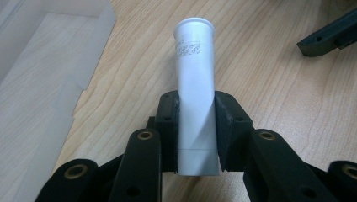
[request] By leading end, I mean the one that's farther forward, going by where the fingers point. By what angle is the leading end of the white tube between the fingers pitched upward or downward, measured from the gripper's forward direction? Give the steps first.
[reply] Ends: upper (193, 17); lower (198, 175)
Axis, lower to upper (right, down, forward): (0.00, -0.98, 0.22)
Fingers: (0.00, -0.30, 0.95)
Result: up by 60°
